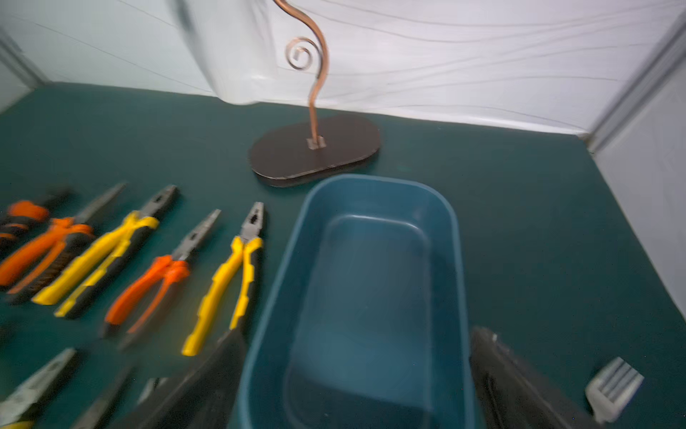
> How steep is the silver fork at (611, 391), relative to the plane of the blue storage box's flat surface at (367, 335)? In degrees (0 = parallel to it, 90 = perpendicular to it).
1°
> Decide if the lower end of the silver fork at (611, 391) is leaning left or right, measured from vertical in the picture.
left
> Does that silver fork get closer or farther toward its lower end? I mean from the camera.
closer
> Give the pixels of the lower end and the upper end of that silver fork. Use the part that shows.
(595, 421) and (628, 362)
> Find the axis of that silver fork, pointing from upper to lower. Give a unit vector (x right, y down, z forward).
x=-0.83, y=0.46, z=-0.33
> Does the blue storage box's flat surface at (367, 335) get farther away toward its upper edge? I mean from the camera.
yes
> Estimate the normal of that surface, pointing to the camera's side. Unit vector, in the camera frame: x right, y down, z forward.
x=-0.06, y=-0.61, z=-0.79
